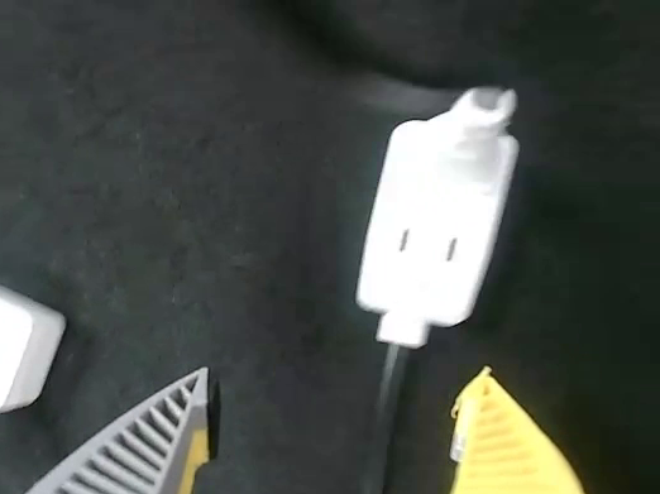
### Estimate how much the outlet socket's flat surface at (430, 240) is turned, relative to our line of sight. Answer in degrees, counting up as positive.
3

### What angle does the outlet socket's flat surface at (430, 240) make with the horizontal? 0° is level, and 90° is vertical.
5°

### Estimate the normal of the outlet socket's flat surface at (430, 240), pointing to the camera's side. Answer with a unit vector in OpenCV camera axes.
(-0.10, -0.04, -0.99)

